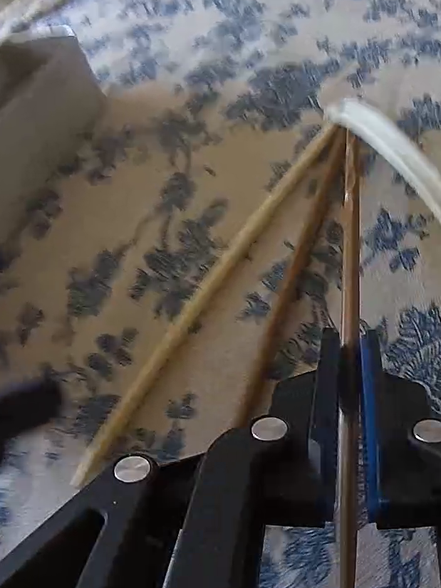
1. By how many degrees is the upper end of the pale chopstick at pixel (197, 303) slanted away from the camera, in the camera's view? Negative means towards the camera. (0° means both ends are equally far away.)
14
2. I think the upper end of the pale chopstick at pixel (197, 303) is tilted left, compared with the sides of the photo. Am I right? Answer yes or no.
no
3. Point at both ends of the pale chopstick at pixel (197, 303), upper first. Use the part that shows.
(335, 125) and (75, 487)
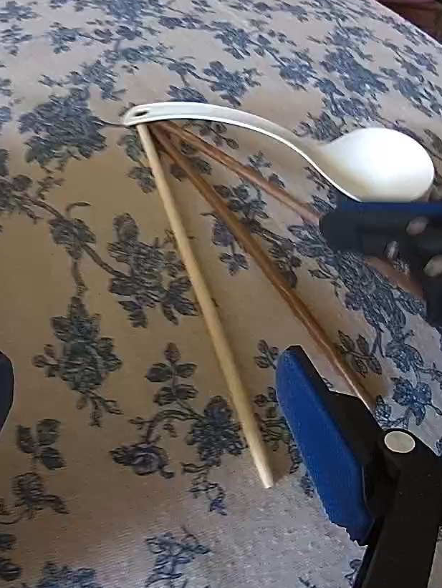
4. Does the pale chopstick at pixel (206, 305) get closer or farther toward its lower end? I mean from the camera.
closer
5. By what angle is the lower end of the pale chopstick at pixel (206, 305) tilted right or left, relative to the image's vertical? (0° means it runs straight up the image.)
20 degrees right
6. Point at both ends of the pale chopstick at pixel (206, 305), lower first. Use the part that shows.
(269, 487) and (139, 124)
